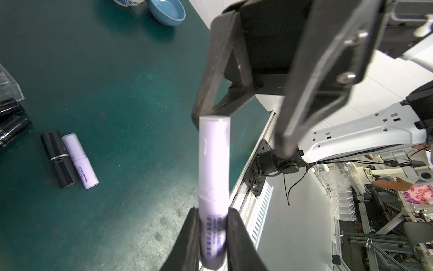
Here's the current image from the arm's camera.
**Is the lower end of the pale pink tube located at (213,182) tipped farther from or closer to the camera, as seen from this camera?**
Farther from the camera.

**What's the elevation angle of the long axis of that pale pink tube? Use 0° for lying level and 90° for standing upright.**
25 degrees.

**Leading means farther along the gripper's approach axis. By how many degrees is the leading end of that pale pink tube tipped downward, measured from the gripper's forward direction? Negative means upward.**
-67

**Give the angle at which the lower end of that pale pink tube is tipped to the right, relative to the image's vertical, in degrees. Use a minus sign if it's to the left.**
0

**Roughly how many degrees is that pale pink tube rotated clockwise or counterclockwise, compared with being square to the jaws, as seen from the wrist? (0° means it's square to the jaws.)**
Clockwise by 1 degree.

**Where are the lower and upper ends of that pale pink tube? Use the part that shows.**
(212,269) and (213,115)

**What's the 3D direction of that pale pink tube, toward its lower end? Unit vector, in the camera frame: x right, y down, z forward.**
(-0.01, 1.00, 0.10)

